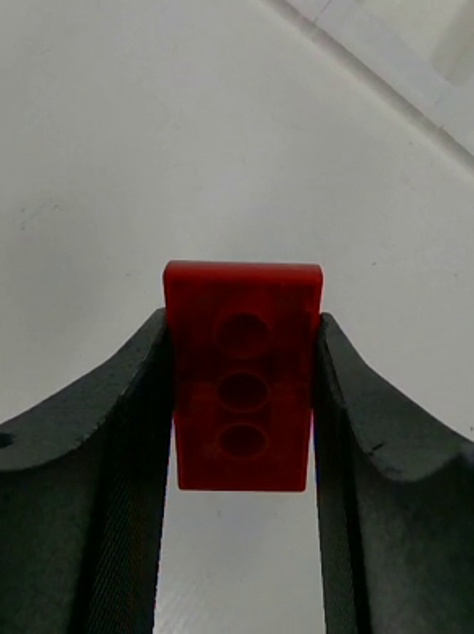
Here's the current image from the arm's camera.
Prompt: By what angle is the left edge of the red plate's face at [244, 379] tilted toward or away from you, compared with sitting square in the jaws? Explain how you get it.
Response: Normal (right, down, forward): (-0.02, 0.50, -0.87)
Line between the fingertips: (1.00, 0.01, -0.06)
Result: Toward by 2 degrees

